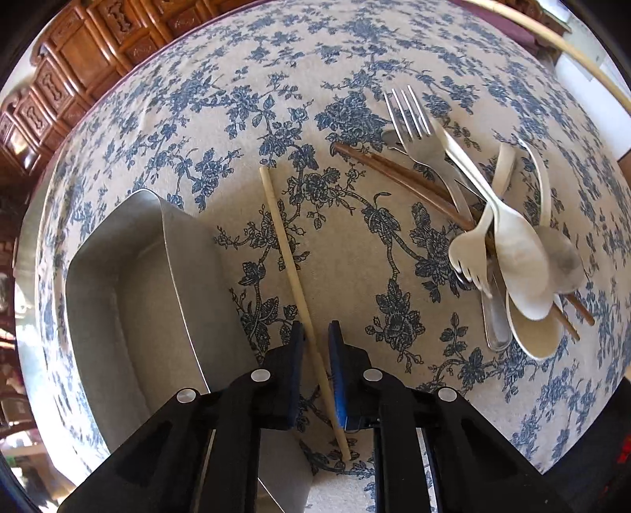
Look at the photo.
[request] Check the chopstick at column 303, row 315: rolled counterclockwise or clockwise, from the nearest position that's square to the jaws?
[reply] Counterclockwise.
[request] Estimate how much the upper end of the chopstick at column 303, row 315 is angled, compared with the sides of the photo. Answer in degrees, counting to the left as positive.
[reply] 16
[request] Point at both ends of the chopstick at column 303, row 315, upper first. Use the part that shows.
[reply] column 264, row 165 and column 348, row 461
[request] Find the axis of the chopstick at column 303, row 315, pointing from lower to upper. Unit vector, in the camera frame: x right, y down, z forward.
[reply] [-0.28, -0.93, 0.24]
